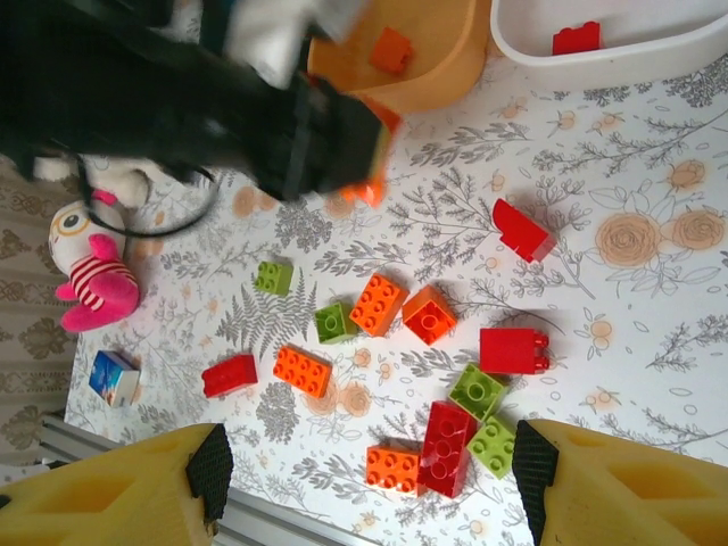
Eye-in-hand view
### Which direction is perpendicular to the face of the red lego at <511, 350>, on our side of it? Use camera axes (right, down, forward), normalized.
(-0.53, -0.18, -0.83)

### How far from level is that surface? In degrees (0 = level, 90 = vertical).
1 degree

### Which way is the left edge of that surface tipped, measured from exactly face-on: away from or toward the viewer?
away

